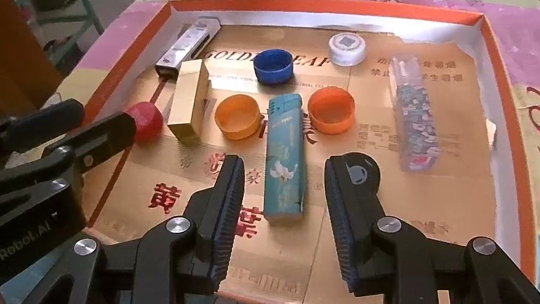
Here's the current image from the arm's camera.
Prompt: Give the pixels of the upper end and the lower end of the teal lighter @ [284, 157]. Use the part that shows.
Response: [285, 93] and [282, 221]

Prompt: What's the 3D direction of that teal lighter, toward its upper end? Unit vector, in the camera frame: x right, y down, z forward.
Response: [0.05, -0.88, 0.47]

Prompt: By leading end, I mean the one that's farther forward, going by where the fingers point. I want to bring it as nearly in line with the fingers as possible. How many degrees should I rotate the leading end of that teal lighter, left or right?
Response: Turn it 1° left

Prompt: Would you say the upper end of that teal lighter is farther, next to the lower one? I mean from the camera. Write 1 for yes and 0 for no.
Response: 1

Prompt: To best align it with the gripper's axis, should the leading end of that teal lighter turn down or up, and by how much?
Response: Turn it 34° down

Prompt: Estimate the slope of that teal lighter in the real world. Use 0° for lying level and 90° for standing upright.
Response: 3°

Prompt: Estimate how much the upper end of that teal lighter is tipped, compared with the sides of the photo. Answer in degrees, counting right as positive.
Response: 1

